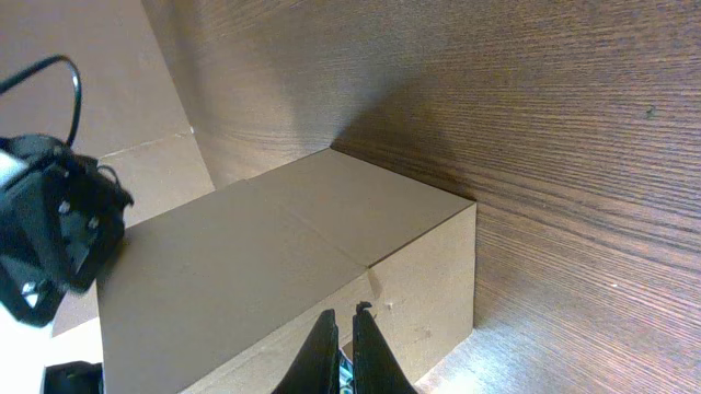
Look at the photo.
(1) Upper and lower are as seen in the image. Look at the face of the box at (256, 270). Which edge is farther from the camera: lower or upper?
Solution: Upper.
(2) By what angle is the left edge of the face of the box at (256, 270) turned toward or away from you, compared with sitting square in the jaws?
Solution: Away by 8 deg.
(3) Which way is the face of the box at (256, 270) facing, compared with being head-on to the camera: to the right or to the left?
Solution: Left.
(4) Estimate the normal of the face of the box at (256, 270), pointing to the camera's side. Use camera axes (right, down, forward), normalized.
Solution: (-0.14, -0.87, -0.48)
